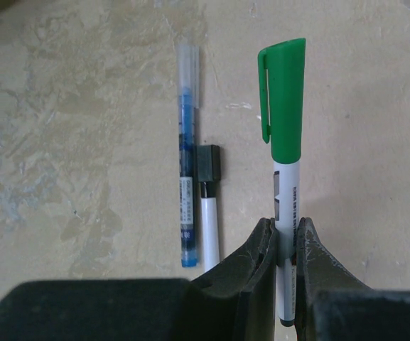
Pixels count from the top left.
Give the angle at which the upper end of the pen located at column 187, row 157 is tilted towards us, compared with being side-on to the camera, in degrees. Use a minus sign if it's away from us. -7
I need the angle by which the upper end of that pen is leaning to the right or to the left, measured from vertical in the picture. To the right by 1 degree
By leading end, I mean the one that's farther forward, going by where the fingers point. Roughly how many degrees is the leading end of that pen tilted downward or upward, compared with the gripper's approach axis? Upward by 39 degrees
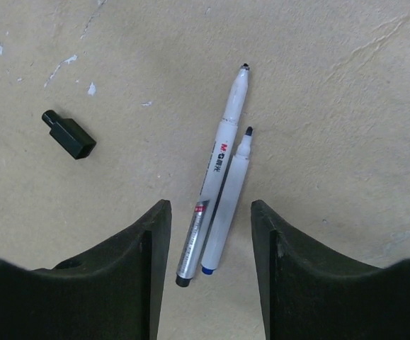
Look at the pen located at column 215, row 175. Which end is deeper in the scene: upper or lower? The lower end
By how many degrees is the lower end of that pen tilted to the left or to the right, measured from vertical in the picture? To the left by 15 degrees
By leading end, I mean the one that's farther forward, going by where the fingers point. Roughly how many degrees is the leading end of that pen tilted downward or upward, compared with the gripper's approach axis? Upward by 53 degrees
